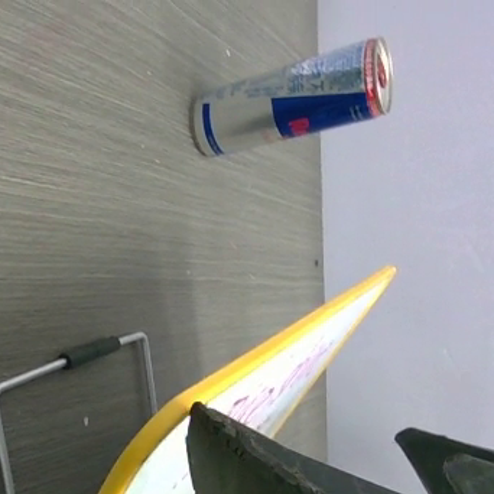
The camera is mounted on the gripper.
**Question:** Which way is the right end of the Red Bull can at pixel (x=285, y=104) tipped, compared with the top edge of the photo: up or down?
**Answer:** Up.

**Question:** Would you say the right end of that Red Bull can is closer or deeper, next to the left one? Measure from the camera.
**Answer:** Closer.

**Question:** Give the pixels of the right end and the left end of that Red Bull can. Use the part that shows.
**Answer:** (x=392, y=73) and (x=193, y=130)

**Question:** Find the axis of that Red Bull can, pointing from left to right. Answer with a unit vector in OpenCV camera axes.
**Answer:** (0.94, -0.11, -0.32)

